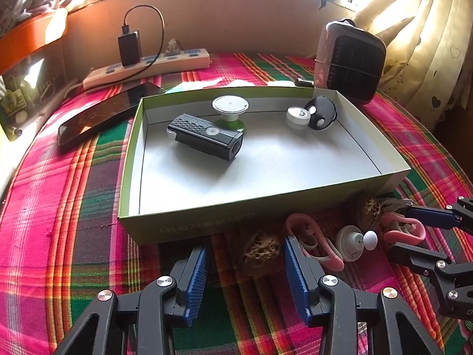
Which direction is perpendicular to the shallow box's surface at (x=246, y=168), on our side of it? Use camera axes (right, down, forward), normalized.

(0.06, -0.65, -0.76)

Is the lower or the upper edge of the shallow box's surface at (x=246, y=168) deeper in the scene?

upper

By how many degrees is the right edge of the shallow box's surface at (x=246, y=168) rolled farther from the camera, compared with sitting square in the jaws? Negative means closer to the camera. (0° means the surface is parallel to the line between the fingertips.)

5

